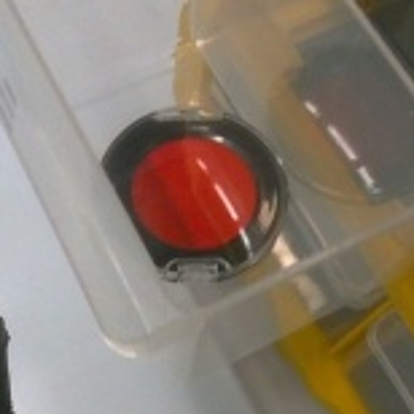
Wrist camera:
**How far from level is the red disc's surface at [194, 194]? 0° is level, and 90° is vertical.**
1 degree

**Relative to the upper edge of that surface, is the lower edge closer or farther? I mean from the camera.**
Closer

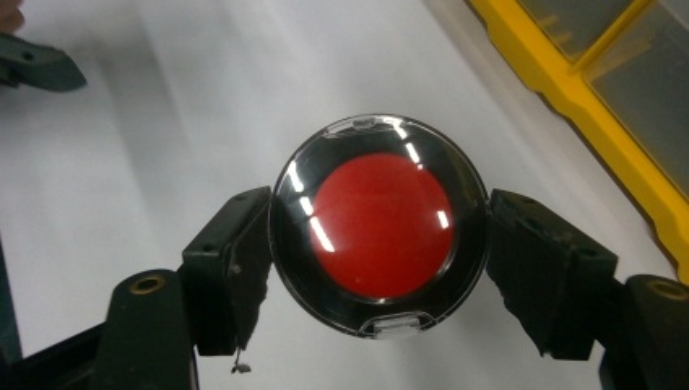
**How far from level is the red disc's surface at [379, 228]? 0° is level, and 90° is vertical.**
14 degrees

